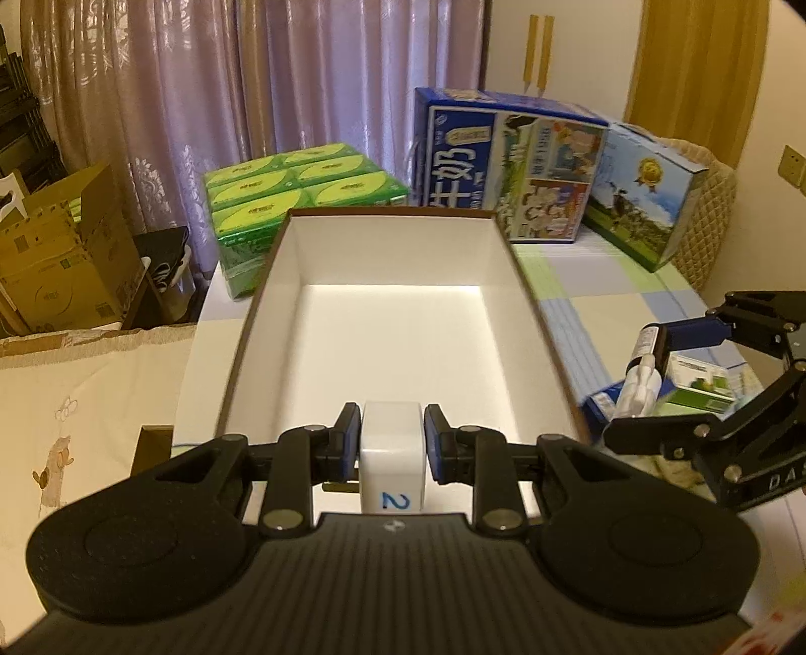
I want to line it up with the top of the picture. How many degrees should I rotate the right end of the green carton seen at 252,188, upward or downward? turn it 15° downward
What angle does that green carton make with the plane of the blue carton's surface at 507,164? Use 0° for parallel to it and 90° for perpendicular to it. 22°
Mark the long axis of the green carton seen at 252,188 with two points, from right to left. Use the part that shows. 297,176 and 208,201
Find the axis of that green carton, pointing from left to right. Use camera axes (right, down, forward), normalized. x=0.86, y=-0.34, z=0.38
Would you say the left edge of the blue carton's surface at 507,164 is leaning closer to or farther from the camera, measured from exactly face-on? closer to the camera
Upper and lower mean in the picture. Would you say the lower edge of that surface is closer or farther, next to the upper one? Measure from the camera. farther
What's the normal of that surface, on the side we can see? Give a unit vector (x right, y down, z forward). x=0.15, y=0.73, z=-0.66
